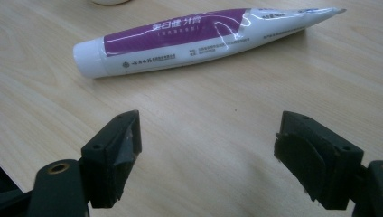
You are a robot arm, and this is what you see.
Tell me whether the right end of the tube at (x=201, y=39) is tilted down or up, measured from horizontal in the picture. up
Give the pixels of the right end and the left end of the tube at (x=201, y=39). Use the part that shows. (x=345, y=9) and (x=76, y=65)
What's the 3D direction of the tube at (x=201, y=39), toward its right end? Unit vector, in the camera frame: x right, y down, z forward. x=0.98, y=-0.21, z=0.02
